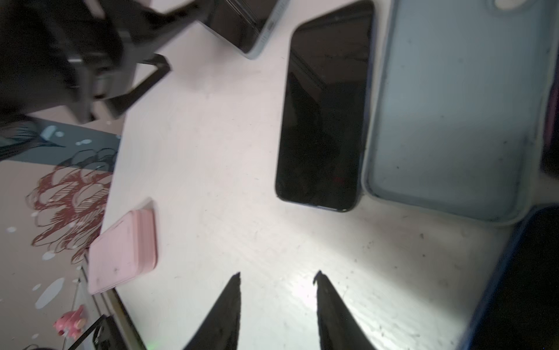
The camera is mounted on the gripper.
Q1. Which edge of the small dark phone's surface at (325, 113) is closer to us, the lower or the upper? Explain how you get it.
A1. Normal (right, down, forward): x=-0.55, y=-0.09, z=-0.83
Result: the lower edge

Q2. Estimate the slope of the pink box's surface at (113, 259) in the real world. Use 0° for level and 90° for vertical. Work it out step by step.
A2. Normal (right, down, forward): x=-0.54, y=-0.10, z=-0.83
Up: x=-0.56, y=-0.11, z=-0.82
Result: 1 deg

